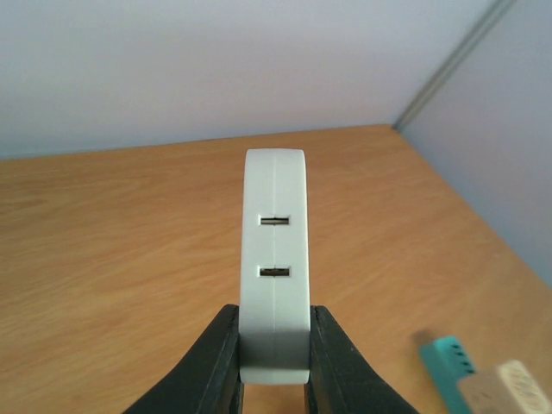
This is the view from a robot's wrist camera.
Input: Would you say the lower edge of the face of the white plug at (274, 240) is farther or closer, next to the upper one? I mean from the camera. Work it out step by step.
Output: Normal (right, down, forward): [0.09, -0.35, -0.93]
Result: closer
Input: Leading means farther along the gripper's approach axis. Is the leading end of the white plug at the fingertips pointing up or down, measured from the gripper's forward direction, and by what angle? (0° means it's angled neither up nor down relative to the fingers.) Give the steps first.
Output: Ends: upper (277, 149); lower (273, 384)
Axis, lower to upper (right, down, forward): [0.02, -0.94, 0.33]
Fingers: [0.01, -0.44, 0.90]
Result: 44° up
